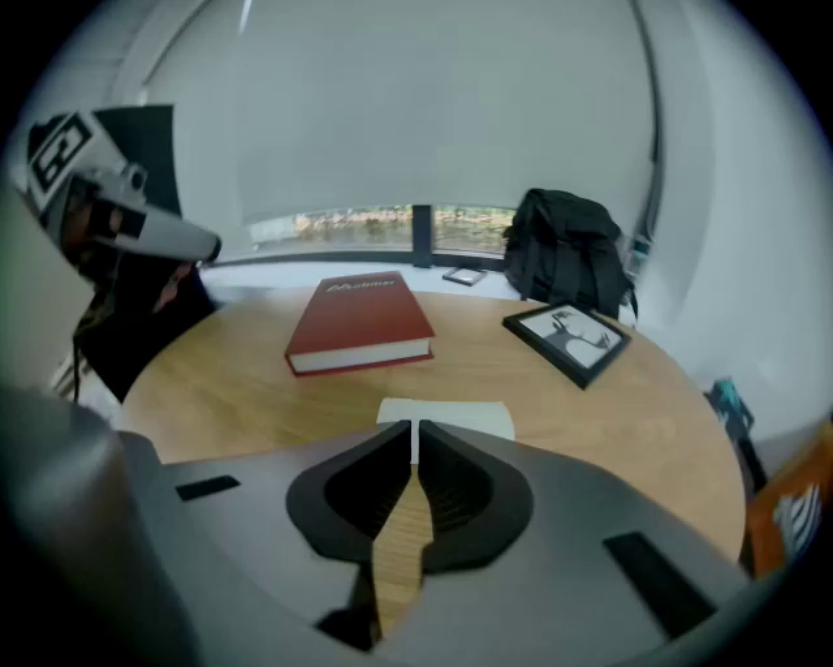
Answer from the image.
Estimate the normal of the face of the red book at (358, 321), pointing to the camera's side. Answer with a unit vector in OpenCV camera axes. [-0.02, -0.80, -0.60]
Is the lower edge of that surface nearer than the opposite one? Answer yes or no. Yes.
